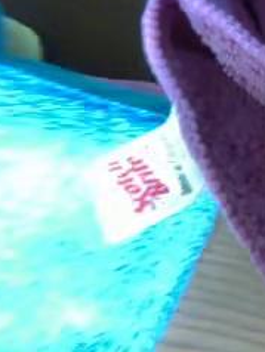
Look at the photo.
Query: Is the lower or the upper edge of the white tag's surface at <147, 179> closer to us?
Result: The upper edge
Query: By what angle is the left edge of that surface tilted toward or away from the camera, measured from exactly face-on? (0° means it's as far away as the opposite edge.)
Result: 14 degrees away from the camera
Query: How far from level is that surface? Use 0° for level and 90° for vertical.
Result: 10 degrees
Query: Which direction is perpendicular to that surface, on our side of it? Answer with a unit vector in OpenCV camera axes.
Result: [-0.24, 0.31, -0.92]
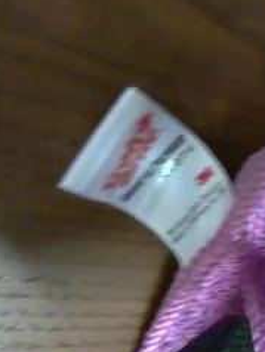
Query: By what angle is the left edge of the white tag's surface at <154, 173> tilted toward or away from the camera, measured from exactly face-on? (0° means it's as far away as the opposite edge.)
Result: 16 degrees toward the camera
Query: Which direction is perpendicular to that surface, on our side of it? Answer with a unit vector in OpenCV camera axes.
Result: [0.22, 0.37, -0.90]
